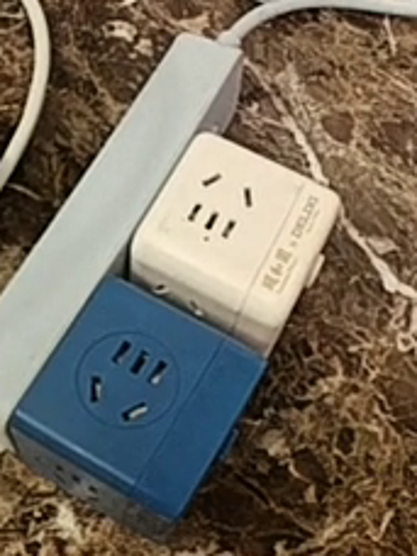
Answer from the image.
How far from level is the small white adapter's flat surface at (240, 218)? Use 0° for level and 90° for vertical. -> 2°.
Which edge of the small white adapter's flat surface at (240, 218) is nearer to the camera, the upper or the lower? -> Lower.
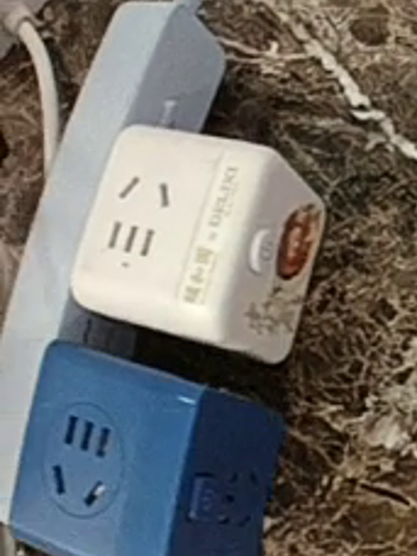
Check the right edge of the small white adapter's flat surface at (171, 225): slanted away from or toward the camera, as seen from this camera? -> Toward.
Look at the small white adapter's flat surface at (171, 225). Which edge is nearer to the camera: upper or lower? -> Lower.
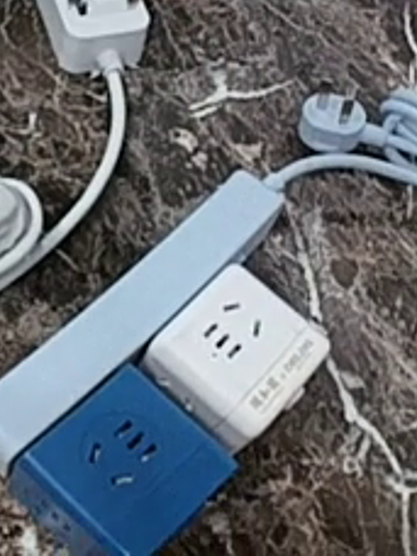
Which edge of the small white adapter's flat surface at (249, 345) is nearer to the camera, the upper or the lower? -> Lower.
